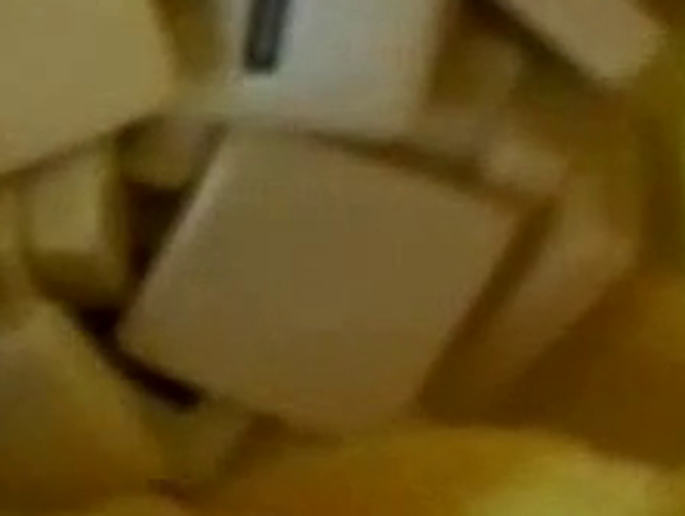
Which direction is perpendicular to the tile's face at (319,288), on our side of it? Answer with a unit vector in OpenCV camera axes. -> x=0.33, y=0.44, z=-0.84
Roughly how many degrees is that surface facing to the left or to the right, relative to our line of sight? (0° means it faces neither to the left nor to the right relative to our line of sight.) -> To the right by 21°
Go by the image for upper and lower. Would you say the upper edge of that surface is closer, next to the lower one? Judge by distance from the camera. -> Yep
